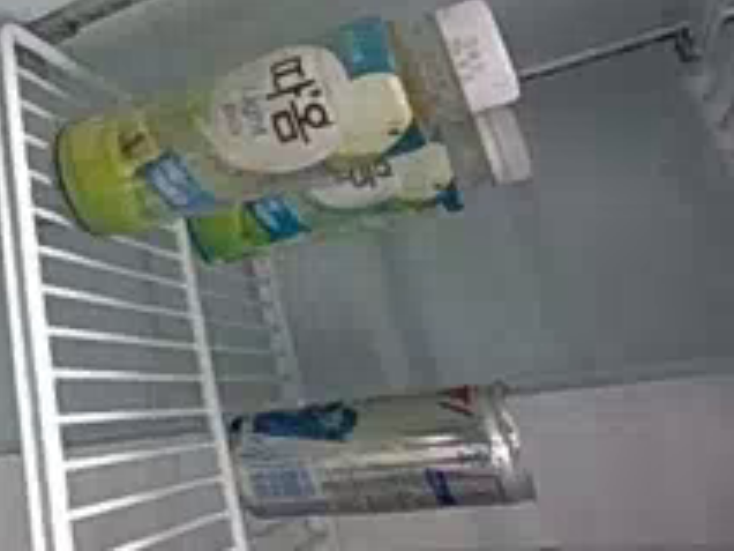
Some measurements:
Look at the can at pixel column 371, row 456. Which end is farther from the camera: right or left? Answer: Left
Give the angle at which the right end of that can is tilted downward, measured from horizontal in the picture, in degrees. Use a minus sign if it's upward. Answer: -6
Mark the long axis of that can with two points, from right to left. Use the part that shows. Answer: column 521, row 441 and column 237, row 470
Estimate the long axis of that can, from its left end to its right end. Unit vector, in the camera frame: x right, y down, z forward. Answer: x=0.96, y=-0.25, z=-0.12
